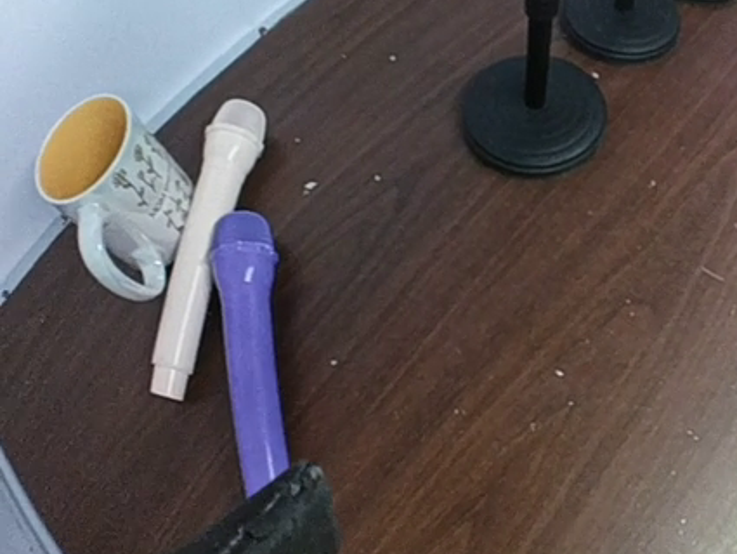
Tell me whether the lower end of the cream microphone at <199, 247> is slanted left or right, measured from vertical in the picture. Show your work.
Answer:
Ends: lower <166, 397>; upper <246, 101>
Result: left
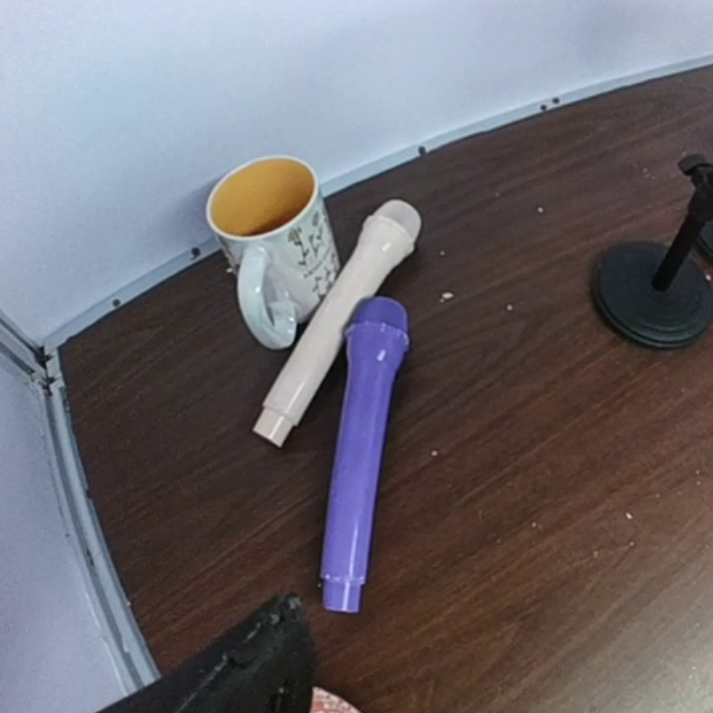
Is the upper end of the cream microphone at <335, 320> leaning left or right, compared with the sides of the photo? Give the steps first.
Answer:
Ends: upper <409, 204>; lower <267, 439>
Result: right
